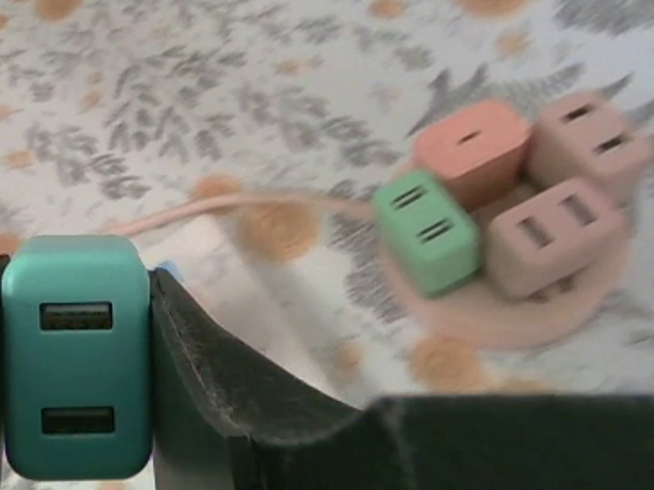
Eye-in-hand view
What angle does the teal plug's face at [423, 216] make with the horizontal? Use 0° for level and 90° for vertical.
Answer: 7 deg
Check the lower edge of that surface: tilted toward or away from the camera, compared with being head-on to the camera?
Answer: toward the camera
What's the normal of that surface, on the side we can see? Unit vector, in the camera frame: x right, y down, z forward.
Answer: x=-0.18, y=-0.37, z=-0.91
